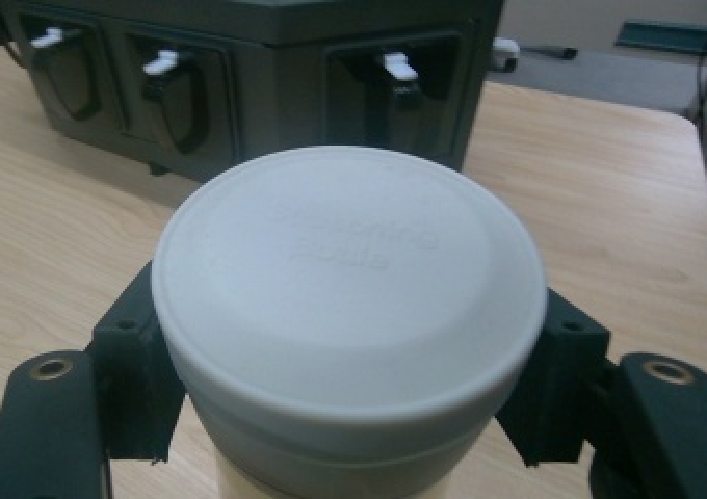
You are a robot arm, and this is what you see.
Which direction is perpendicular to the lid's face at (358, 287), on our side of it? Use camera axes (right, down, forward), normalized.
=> [0.09, -0.70, -0.71]
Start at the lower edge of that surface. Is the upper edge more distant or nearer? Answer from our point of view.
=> more distant
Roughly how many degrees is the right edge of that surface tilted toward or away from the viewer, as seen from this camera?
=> 8 deg away from the viewer
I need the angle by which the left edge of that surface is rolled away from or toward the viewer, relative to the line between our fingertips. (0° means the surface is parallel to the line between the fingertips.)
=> 1 deg away from the viewer
